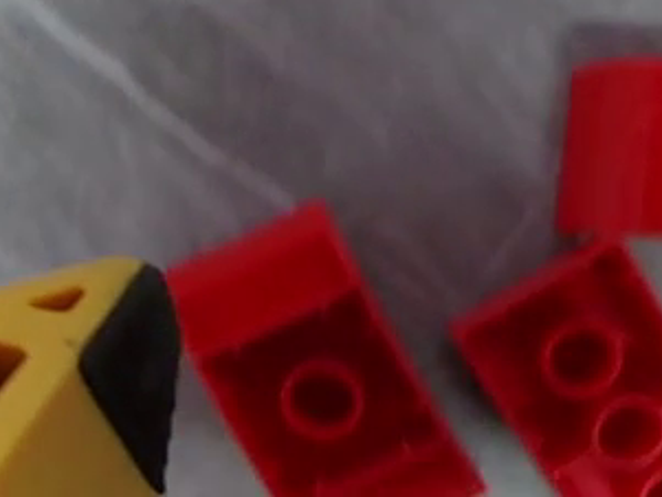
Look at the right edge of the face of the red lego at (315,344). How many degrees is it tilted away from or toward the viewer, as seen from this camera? 4 degrees toward the viewer.
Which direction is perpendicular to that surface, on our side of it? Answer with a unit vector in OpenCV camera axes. (-0.05, 0.02, -1.00)
